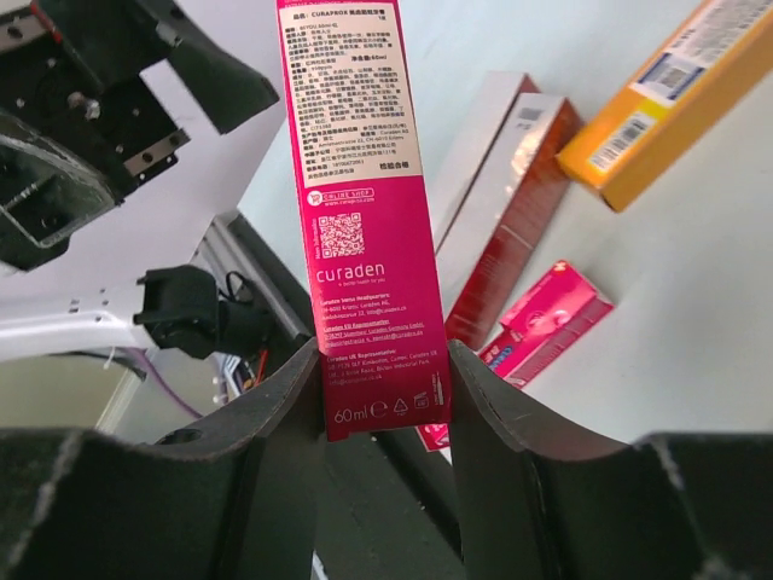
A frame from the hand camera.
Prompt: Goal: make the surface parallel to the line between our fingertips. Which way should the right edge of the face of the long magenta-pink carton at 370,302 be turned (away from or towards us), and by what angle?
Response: Turn it 8 deg towards us.

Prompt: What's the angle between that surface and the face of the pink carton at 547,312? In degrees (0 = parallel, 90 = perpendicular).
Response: 49 deg.

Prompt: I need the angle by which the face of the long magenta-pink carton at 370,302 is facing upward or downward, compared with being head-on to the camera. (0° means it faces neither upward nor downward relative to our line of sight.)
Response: 2 deg upward.

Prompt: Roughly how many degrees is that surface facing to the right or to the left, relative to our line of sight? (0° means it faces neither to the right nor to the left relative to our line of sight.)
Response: 5 deg to the right.

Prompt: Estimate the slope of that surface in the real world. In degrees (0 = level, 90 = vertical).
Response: 52 deg.

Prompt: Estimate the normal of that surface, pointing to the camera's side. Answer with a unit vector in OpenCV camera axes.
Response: (0.12, -0.07, -0.99)

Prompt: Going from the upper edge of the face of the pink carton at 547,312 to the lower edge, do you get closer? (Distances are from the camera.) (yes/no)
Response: Yes.

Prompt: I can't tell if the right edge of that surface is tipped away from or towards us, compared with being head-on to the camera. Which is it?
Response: Towards us.

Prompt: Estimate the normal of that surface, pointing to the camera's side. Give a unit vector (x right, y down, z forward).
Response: (-0.66, -0.20, -0.72)

